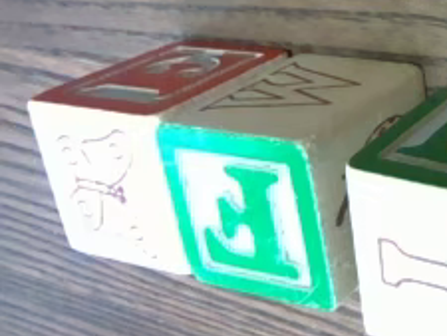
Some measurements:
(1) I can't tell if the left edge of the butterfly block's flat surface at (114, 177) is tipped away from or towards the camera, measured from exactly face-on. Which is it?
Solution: away
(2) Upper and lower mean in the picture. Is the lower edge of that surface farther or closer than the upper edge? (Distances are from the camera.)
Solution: farther
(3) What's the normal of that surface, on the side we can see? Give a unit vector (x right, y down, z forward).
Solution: (-0.71, 0.46, -0.54)
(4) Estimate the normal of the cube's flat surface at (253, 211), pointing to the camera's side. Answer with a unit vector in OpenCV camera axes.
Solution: (-0.69, 0.45, -0.57)
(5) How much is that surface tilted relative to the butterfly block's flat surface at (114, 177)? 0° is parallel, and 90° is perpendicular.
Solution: 2 deg
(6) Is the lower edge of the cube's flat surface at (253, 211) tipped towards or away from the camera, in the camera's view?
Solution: away
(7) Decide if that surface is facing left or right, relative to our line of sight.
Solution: left
